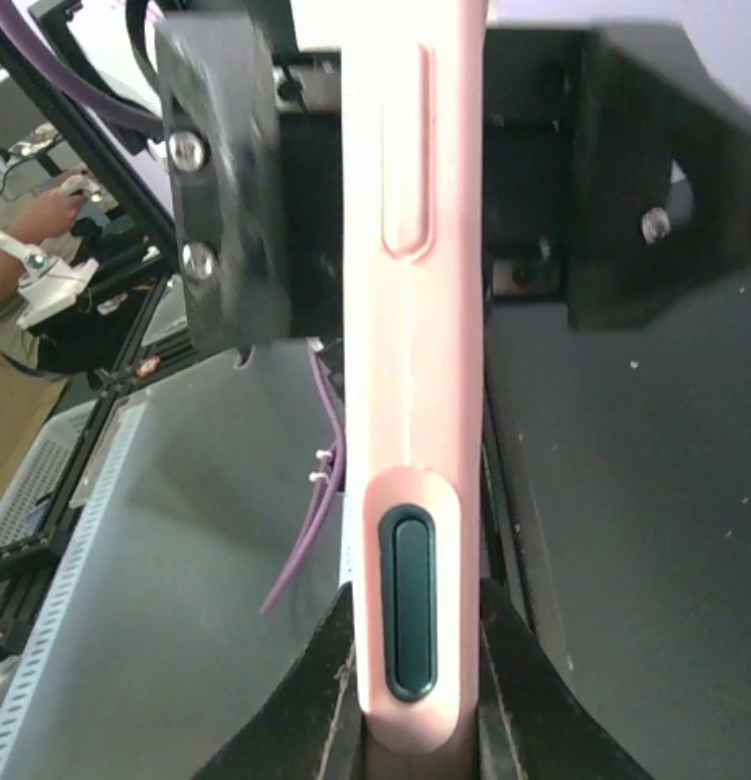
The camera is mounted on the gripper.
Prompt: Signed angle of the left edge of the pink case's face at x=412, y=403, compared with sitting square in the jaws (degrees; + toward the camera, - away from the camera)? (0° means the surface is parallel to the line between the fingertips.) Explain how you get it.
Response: Normal (right, down, forward): x=-0.09, y=0.09, z=-0.99
Line between the fingertips: x=1.00, y=-0.01, z=-0.06
Result: -1

